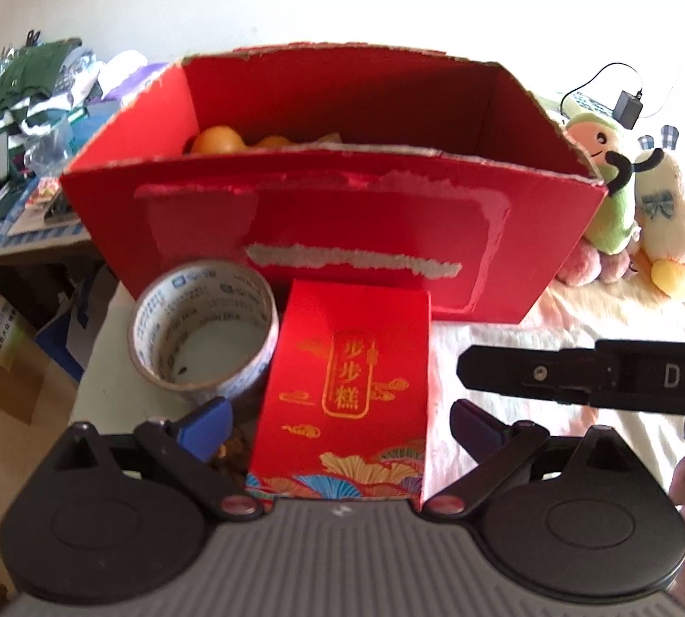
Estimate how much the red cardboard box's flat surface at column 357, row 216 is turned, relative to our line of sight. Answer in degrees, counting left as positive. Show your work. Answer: Normal (right, down, forward): (-0.05, 0.83, -0.56)
Result: 2
